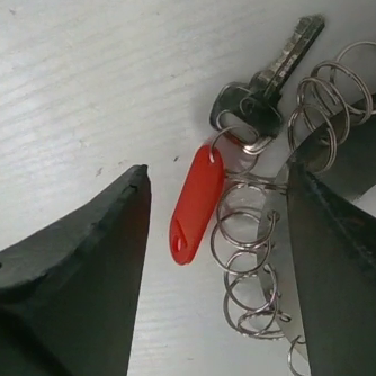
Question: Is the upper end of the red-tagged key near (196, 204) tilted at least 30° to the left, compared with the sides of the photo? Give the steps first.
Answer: Ends: upper (217, 147); lower (174, 262)
Result: No

